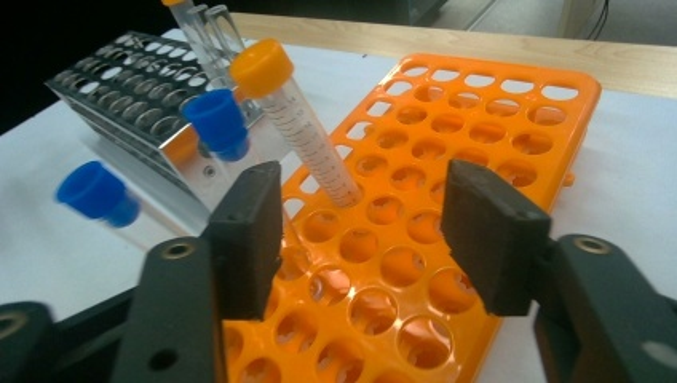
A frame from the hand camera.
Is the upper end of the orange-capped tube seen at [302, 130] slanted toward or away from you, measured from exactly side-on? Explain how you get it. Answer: Ends: upper [247, 48]; lower [352, 205]
Axis, lower to upper (right, down, forward): x=-0.39, y=-0.56, z=-0.73
Result: toward
